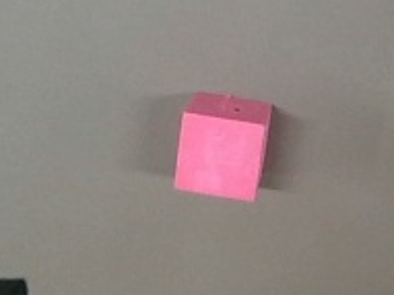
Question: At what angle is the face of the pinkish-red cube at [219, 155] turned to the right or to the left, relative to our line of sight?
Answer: 9° left

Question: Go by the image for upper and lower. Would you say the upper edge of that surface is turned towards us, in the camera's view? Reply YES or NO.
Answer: YES

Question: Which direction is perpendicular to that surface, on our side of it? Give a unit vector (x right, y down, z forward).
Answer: (-0.17, 0.28, -0.94)

